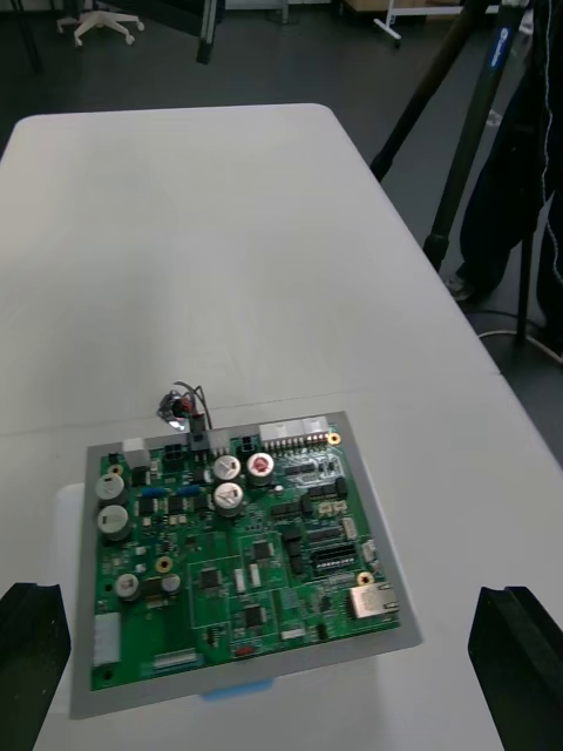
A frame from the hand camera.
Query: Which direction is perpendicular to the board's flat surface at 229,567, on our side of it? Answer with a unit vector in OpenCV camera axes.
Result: [0.05, -0.61, -0.79]
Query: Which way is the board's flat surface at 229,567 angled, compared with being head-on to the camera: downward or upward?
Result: Up
